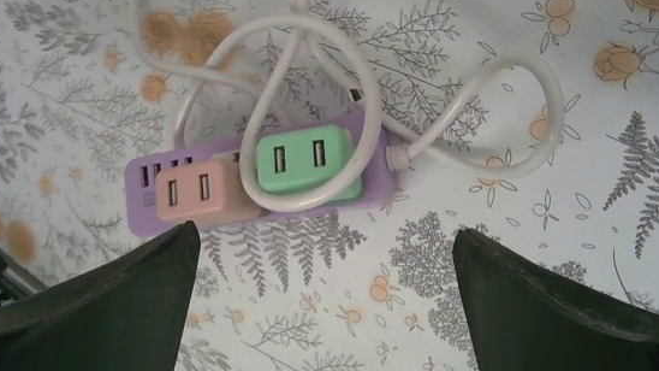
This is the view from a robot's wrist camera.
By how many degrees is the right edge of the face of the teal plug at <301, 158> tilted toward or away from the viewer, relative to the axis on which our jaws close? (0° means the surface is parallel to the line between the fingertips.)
15 degrees toward
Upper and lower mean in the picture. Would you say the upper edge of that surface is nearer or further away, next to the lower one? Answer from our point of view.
further away
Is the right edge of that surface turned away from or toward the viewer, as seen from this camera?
toward
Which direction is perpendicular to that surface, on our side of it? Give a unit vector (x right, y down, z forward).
[-0.27, -0.19, -0.94]
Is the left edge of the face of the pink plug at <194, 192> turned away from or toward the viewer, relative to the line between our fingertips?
away
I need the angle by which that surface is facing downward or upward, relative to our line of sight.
8 degrees up
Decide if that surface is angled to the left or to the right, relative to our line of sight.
left
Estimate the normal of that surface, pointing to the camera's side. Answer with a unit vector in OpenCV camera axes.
[-0.34, -0.12, -0.93]
